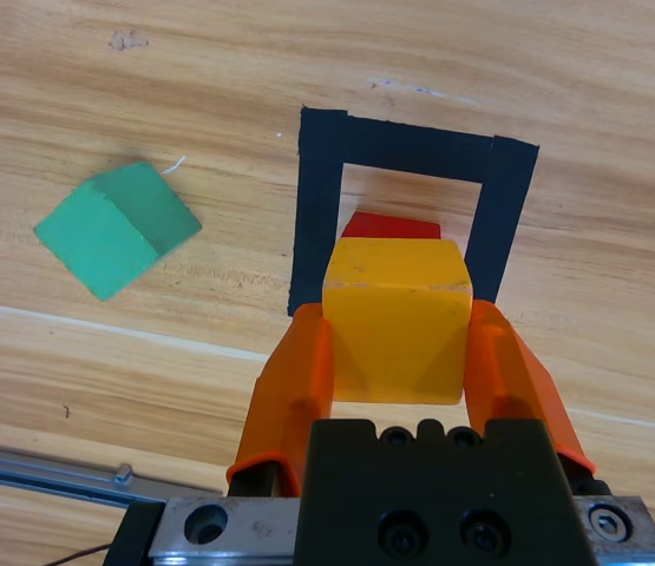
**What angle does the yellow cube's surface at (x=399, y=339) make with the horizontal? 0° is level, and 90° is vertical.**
6 degrees.

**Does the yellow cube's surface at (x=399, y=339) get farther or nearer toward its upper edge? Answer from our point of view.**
Nearer.

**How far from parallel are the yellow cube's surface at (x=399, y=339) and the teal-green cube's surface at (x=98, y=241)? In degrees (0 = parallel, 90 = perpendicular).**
6 degrees.

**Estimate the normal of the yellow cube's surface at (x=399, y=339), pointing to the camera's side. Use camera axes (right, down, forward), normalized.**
x=-0.11, y=0.35, z=-0.93

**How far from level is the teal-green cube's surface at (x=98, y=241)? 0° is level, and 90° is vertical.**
0 degrees.

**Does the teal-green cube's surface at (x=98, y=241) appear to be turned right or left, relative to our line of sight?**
Left.

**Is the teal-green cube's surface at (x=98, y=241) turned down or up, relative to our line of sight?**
Down.

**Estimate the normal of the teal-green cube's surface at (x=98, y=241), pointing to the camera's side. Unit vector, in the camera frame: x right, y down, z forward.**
x=-0.19, y=0.40, z=-0.89

